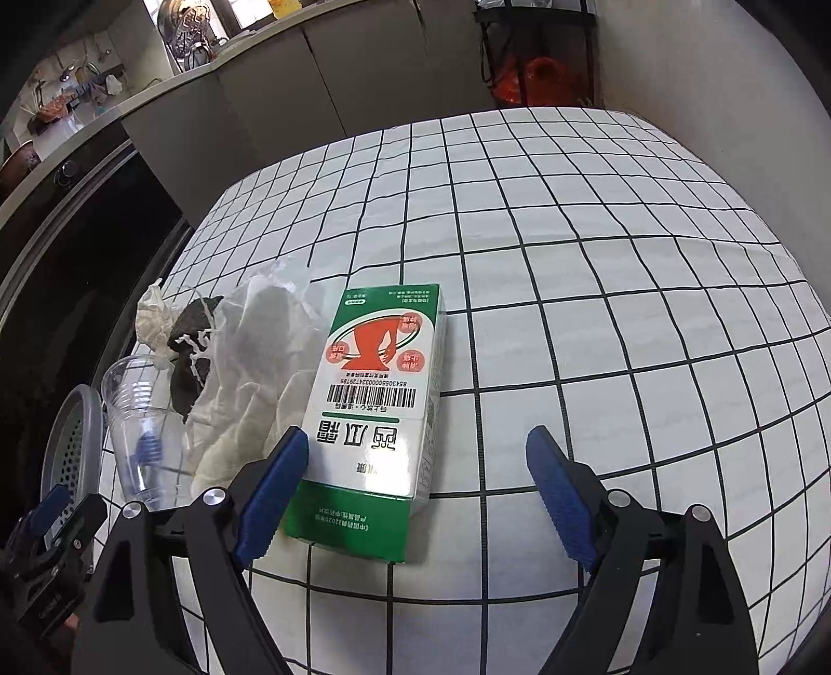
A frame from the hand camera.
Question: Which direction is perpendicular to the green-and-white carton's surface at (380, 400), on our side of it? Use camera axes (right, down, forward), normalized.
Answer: [-0.09, -0.55, -0.83]

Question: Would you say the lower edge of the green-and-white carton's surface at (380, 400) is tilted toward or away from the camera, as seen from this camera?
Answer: toward

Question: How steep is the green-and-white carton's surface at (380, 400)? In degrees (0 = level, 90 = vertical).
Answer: 9°

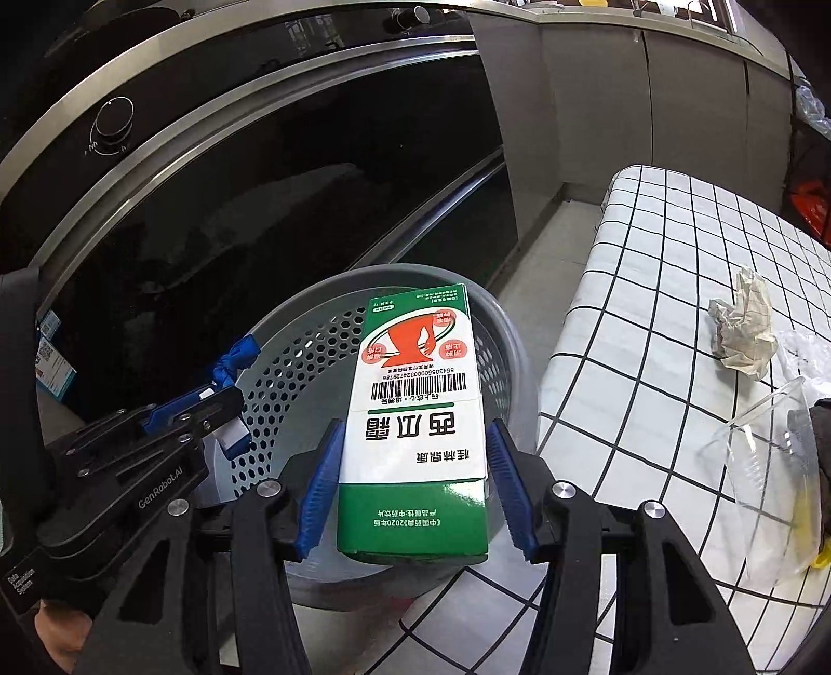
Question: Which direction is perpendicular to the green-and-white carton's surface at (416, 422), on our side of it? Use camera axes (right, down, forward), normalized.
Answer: [-0.20, -0.64, -0.74]

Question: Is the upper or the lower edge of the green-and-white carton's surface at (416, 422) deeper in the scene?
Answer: upper

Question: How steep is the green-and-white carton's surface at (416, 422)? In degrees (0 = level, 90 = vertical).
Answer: 4°

